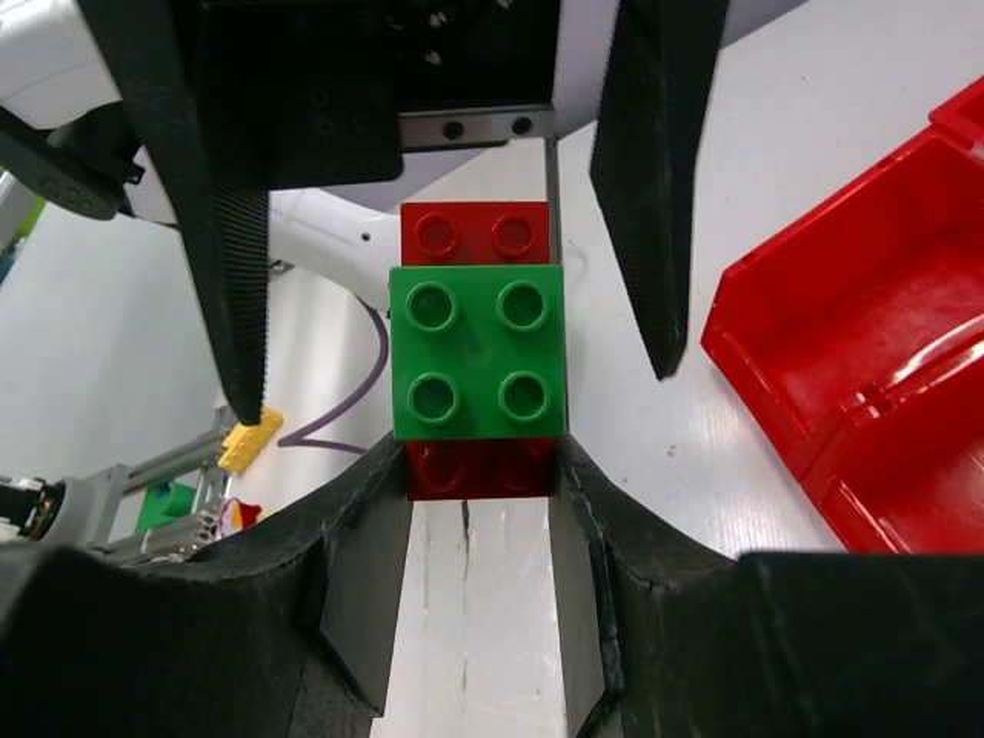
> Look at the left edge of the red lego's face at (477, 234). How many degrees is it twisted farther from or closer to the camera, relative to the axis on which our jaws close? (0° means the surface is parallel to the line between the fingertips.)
Closer to the camera by 6°
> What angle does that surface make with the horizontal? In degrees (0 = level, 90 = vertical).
51°
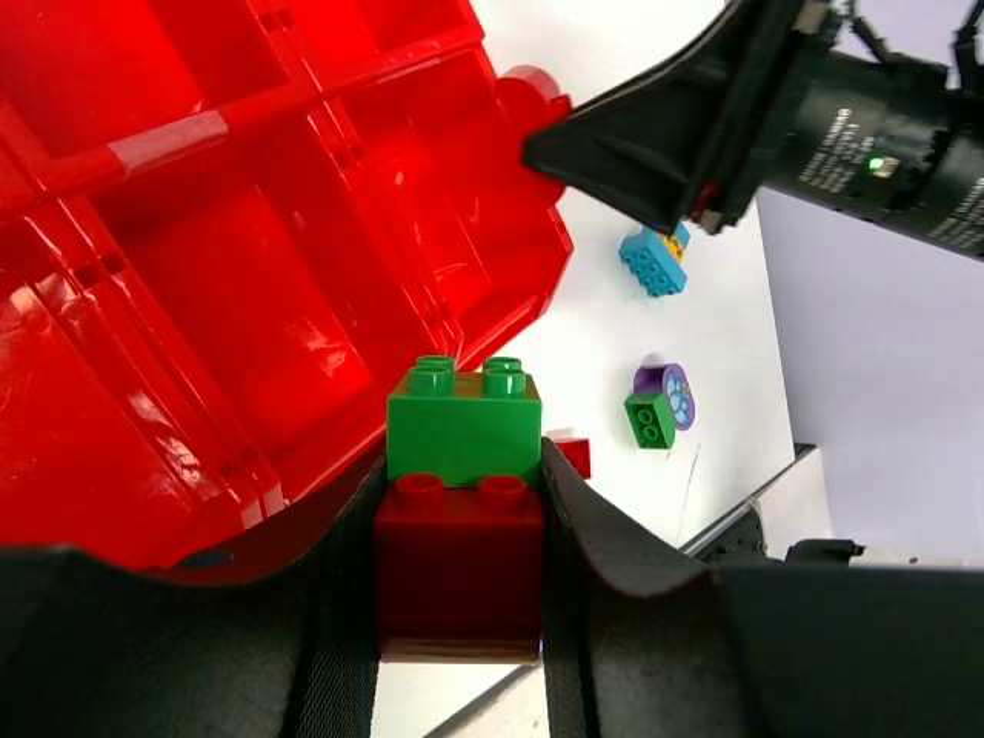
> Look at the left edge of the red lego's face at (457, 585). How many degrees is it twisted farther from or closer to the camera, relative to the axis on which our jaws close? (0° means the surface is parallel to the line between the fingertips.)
Farther from the camera by 2°
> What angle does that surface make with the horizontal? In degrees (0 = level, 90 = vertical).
45°
